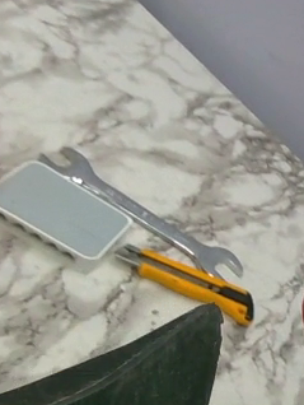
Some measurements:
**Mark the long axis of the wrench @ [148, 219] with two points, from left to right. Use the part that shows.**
[44, 150] and [238, 278]

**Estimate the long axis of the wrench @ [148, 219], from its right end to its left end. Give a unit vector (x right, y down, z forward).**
x=-0.81, y=-0.58, z=0.12

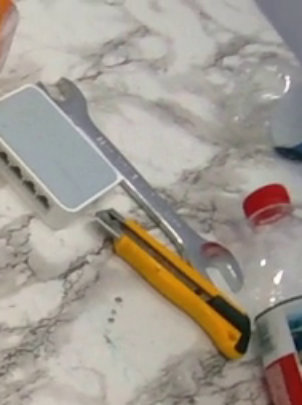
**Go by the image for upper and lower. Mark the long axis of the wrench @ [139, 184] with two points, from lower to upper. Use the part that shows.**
[233, 292] and [45, 77]

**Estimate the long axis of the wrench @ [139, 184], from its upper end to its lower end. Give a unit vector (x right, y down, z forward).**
x=0.65, y=0.75, z=-0.11

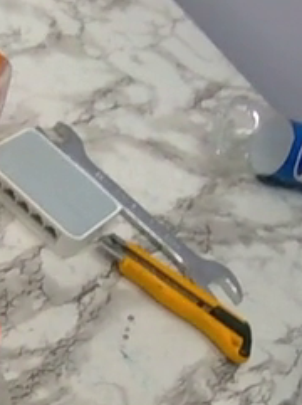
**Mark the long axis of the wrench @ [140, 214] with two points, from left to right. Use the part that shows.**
[43, 123] and [236, 305]

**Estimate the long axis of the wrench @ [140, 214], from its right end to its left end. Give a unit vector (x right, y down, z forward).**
x=-0.72, y=-0.67, z=0.18

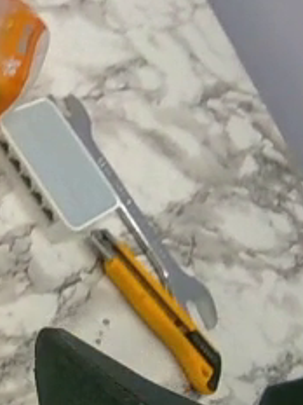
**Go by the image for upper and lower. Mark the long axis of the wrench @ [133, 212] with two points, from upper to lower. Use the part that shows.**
[61, 100] and [207, 330]

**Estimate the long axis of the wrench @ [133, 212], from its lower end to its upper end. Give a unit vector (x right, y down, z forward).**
x=-0.52, y=-0.85, z=0.01

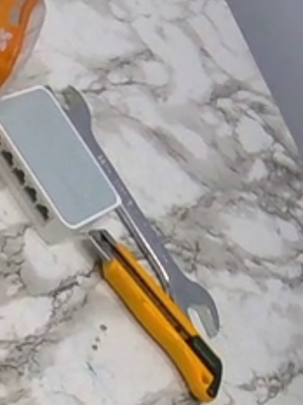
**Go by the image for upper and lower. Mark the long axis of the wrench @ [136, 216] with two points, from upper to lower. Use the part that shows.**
[60, 93] and [210, 337]

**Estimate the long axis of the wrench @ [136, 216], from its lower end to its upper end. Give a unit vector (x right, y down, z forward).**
x=-0.53, y=-0.84, z=0.07

